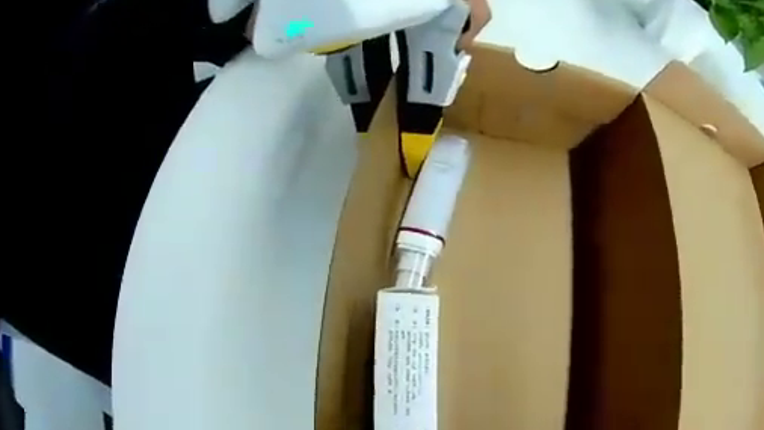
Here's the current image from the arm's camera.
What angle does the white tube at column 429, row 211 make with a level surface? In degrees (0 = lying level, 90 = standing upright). 4 degrees
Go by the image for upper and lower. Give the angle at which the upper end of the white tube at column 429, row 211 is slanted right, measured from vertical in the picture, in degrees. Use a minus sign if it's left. 19
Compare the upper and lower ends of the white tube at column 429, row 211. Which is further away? upper
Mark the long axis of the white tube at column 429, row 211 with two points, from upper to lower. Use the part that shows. column 457, row 136 and column 405, row 288
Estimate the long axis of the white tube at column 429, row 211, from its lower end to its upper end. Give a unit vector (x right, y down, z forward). [0.32, -0.89, 0.33]
